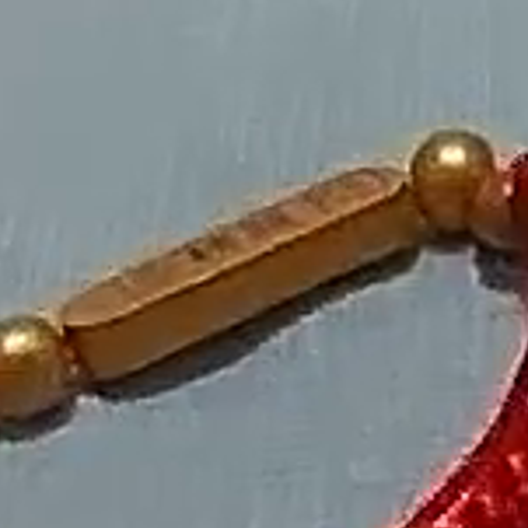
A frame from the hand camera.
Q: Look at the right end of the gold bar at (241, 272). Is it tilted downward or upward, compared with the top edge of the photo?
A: up
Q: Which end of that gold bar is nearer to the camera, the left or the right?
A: left
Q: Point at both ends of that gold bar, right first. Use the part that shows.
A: (415, 195) and (68, 353)
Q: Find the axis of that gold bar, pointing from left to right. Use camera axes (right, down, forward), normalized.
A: x=0.89, y=-0.39, z=0.24
